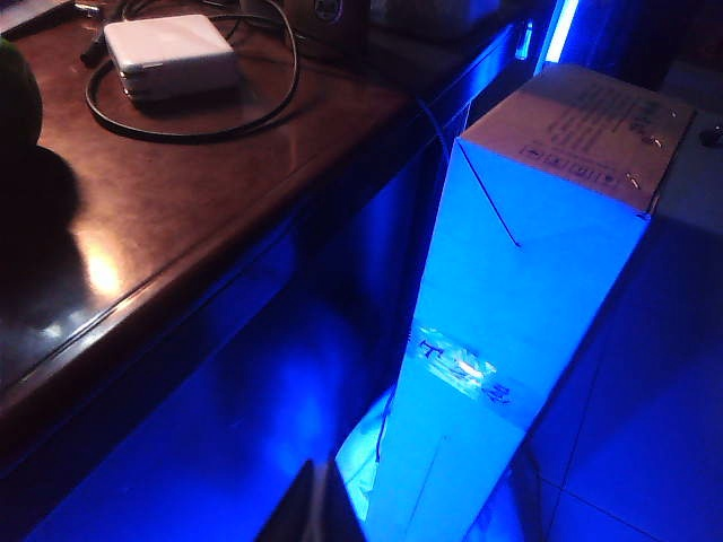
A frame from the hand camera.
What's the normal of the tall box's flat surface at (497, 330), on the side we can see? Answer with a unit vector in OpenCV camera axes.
[-0.58, 0.51, -0.63]
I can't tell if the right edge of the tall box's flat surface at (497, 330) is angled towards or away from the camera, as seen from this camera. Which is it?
Towards.
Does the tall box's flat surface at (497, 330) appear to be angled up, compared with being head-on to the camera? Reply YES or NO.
NO
